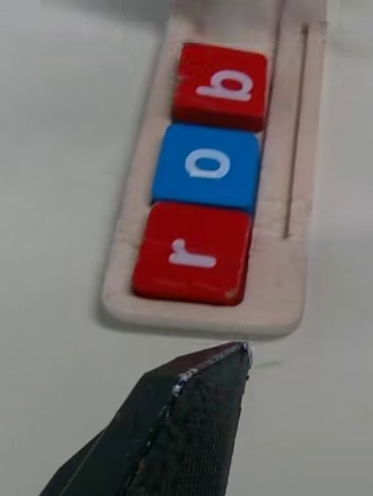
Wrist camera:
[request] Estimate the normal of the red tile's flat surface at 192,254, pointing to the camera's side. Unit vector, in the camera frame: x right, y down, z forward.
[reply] x=-0.08, y=-0.51, z=-0.86
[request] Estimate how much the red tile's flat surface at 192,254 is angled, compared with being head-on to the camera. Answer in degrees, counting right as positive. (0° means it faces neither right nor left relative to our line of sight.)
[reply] -5
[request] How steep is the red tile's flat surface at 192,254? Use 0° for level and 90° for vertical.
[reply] 2 degrees.
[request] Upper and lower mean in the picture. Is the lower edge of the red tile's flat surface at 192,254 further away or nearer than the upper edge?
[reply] Nearer.
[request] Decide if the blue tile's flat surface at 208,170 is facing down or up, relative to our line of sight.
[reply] Up.
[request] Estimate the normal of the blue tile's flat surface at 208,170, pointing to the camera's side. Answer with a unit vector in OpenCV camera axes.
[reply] x=-0.10, y=-0.50, z=-0.86
